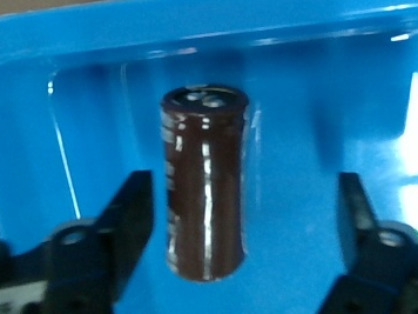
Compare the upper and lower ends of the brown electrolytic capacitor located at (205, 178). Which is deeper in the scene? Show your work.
Ends: lower (202, 282); upper (207, 84)
Axis, upper to lower (right, down, forward): x=-0.01, y=0.91, z=0.42
Result: the lower end
